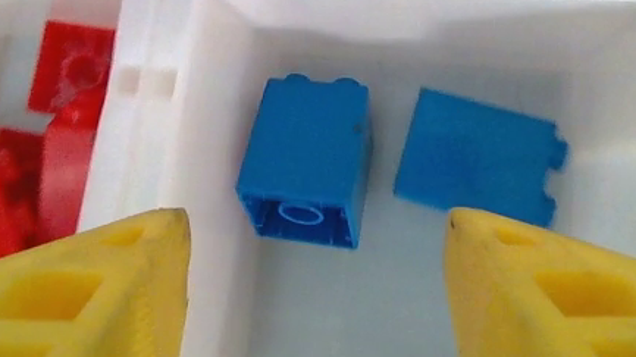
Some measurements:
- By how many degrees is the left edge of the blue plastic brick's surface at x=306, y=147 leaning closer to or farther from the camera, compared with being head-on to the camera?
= Farther by 7 deg
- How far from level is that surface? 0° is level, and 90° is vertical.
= 12 deg
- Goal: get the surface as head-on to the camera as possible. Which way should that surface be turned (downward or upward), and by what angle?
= Turn it down by 15 deg
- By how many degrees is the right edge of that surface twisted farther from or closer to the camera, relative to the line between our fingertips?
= Closer by 6 deg
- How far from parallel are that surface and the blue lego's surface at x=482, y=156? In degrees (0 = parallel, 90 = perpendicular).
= 14 deg
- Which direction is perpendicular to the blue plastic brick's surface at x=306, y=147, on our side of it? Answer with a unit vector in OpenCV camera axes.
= [-0.10, -0.21, -0.97]
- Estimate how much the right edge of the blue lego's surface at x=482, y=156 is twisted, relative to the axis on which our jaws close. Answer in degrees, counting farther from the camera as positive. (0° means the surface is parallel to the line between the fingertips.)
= -10
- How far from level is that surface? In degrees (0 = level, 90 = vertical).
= 4 deg
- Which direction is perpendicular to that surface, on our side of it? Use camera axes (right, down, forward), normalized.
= [-0.17, 0.03, -0.99]
